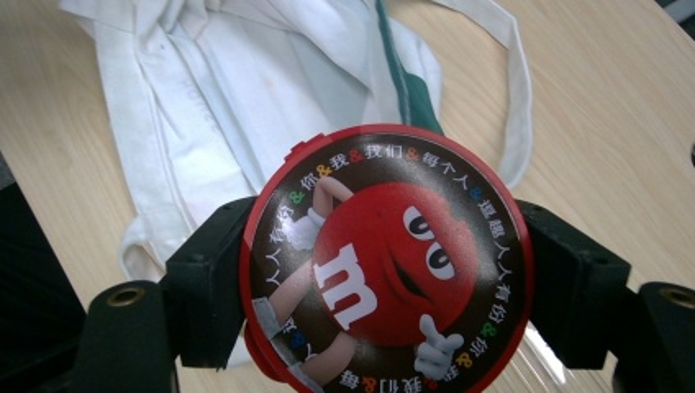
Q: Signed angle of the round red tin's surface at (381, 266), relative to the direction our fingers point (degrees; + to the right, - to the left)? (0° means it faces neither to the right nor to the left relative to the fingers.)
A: 0
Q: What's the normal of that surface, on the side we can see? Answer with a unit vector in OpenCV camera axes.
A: (0.01, -0.08, -1.00)
